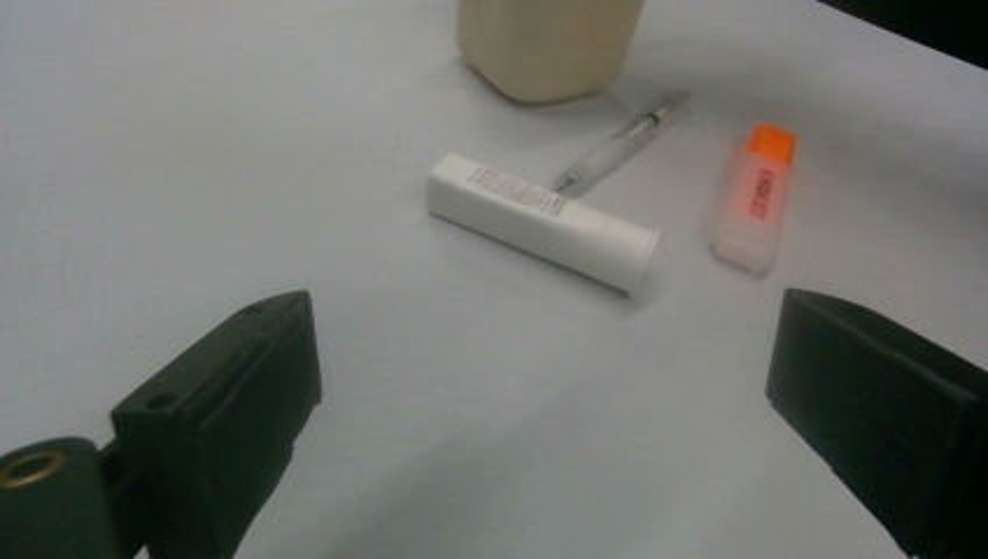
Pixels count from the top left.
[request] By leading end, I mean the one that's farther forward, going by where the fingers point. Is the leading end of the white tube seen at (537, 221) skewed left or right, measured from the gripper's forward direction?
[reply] left
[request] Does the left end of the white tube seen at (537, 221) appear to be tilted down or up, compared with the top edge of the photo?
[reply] up
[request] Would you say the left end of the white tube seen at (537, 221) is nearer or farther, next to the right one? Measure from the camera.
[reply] farther
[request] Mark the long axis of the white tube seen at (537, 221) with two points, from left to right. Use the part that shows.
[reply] (429, 177) and (647, 266)
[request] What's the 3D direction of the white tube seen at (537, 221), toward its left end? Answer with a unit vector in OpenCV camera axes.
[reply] [-0.89, -0.40, 0.24]
